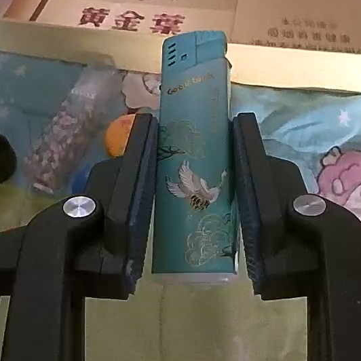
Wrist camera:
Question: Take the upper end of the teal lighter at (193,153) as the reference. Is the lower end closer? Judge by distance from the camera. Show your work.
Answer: Ends: lower (195,274); upper (192,30)
Axis, upper to lower (right, down, forward): x=-0.01, y=0.94, z=-0.35
Result: yep

